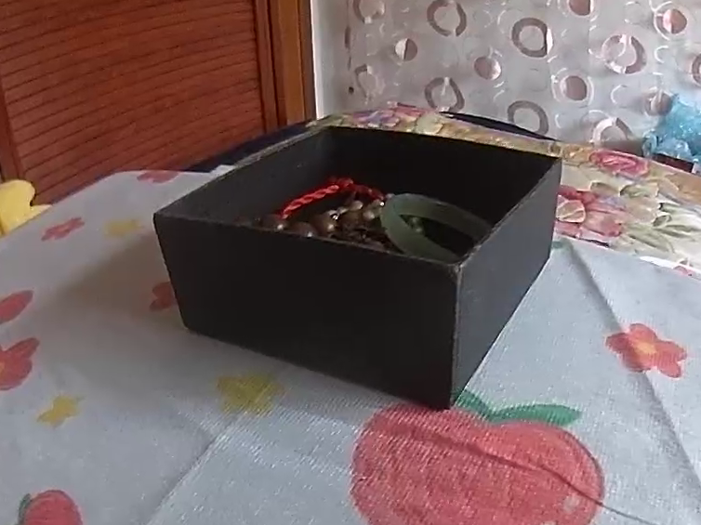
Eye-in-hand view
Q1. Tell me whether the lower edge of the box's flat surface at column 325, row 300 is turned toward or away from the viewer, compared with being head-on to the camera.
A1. away

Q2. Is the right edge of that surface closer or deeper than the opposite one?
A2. closer

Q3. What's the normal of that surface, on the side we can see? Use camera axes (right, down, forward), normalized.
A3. (-0.51, 0.44, -0.74)

